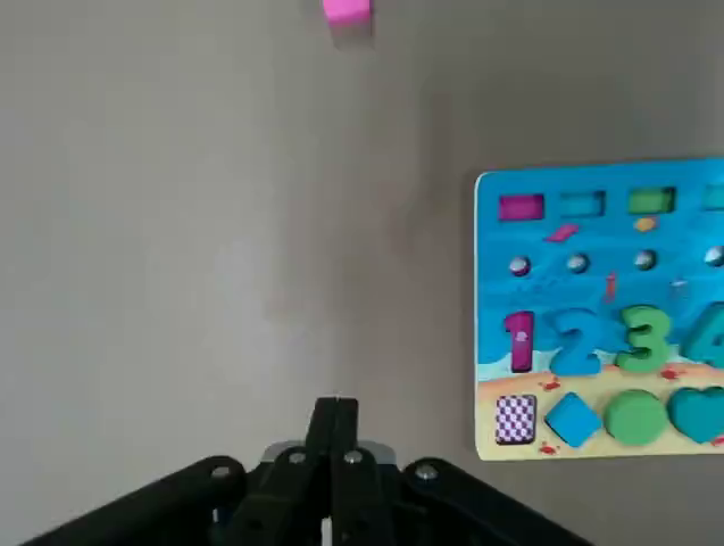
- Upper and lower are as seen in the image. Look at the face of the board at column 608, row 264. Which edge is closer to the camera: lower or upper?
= upper
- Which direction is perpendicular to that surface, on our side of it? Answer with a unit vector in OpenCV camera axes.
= [-0.04, 0.20, -0.98]
